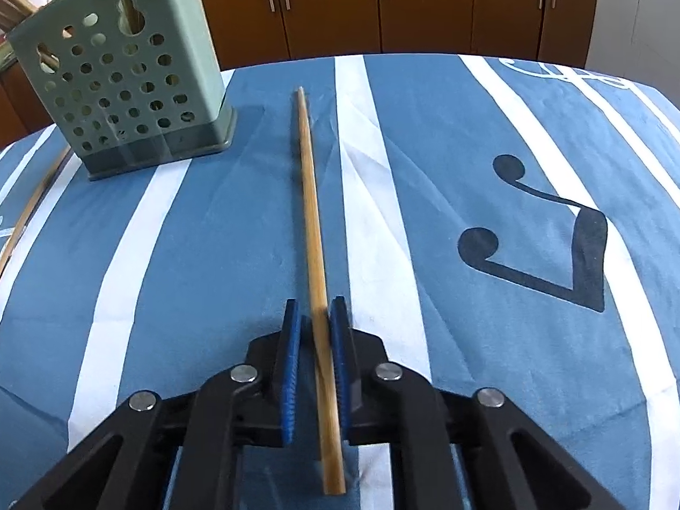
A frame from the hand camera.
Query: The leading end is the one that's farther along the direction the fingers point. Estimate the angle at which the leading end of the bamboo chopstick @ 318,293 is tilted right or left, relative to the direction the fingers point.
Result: left by 5 degrees
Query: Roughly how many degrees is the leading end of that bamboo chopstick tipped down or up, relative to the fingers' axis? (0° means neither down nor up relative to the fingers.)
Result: up by 35 degrees
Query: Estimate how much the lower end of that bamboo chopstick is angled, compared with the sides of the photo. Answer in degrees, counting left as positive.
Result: -5
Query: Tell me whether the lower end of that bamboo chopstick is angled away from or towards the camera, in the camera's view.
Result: towards the camera
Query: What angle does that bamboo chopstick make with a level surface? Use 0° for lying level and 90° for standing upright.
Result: 1 degree
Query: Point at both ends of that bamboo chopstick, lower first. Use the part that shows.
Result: 335,495 and 301,87
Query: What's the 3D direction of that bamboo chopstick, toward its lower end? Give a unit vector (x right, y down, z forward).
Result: x=0.11, y=0.81, z=-0.57
